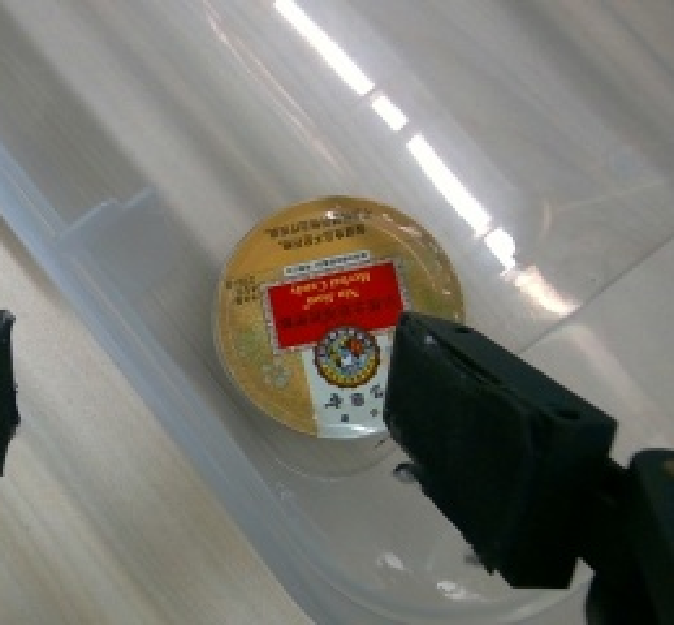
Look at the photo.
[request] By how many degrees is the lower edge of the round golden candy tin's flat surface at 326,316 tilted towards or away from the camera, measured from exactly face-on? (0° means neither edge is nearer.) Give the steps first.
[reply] Normal (right, down, forward): x=0.21, y=-0.06, z=-0.98
Result: 3° towards the camera.
